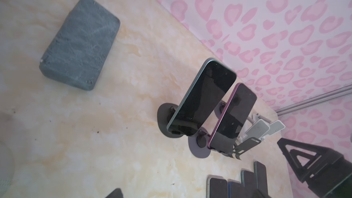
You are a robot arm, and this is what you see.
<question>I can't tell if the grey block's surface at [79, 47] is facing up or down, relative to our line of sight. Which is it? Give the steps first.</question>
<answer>Normal (right, down, forward): [0.62, -0.35, -0.71]
Result: Up.</answer>
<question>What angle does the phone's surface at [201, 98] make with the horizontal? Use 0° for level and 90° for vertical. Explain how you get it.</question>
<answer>Normal (right, down, forward): [0.28, 0.58, -0.77]
Up: [0.55, -0.40, -0.73]
Result: 61°.</answer>
